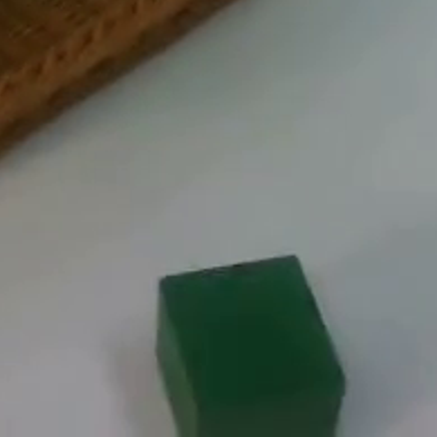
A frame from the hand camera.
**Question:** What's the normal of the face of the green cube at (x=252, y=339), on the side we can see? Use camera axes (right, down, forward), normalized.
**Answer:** [0.06, -0.57, -0.82]

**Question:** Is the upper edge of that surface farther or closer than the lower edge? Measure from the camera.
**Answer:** farther

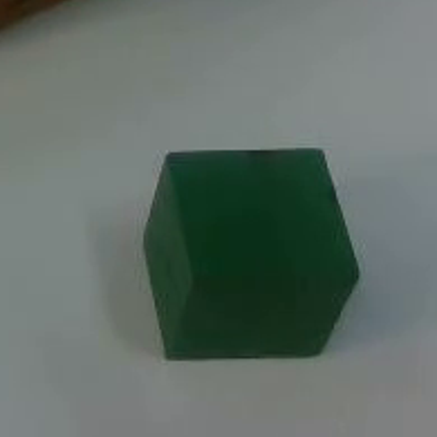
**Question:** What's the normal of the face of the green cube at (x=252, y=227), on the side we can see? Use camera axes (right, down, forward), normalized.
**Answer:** [0.18, -0.58, -0.79]

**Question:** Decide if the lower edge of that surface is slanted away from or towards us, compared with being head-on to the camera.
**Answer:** towards

